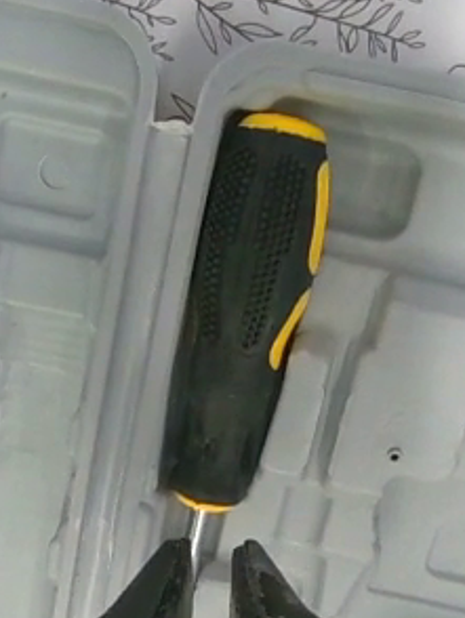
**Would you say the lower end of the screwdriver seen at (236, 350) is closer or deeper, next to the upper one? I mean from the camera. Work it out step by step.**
Ends: lower (182, 570); upper (294, 115)
Axis, upper to lower (right, down, forward): x=-0.23, y=0.95, z=0.19
Result: deeper

